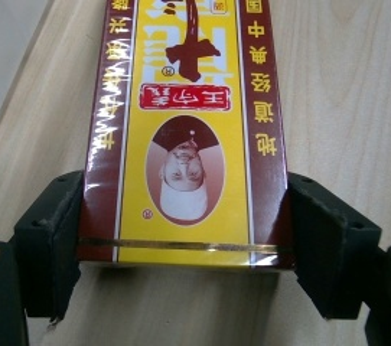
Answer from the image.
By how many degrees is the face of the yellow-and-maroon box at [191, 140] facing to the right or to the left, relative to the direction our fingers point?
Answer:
2 deg left
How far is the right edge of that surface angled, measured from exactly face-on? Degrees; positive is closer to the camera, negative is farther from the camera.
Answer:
-5
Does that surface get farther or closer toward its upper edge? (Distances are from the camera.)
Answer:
Farther
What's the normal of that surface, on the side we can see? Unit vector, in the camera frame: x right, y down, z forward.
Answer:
[0.10, -0.32, -0.94]
